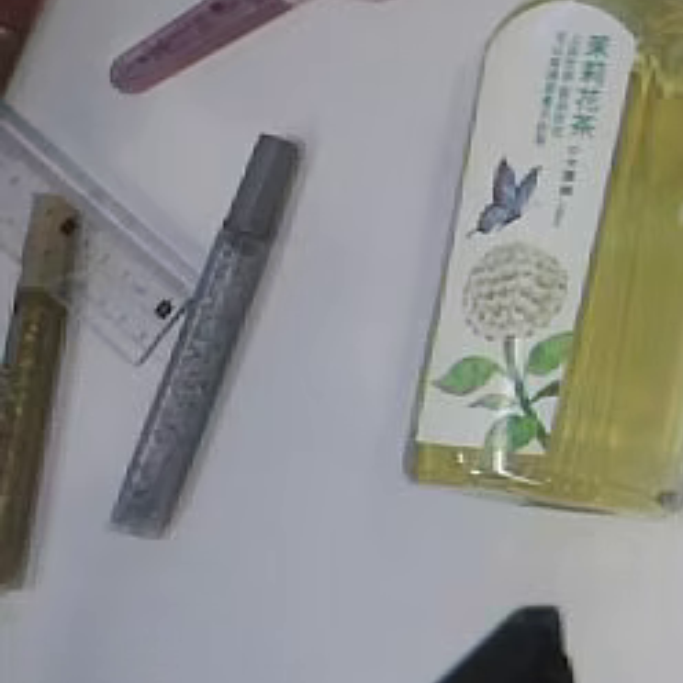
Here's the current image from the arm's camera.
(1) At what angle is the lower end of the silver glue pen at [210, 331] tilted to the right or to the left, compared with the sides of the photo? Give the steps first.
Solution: Ends: lower [137, 535]; upper [281, 136]
Result: left by 20 deg
